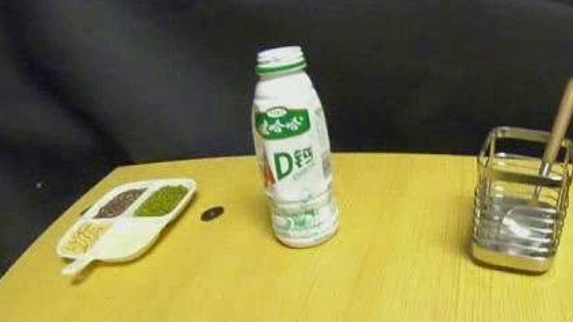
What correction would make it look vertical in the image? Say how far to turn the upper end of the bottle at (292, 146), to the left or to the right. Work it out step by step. Ends: upper (280, 47); lower (311, 245)
Result: Turn it 9 deg to the right.
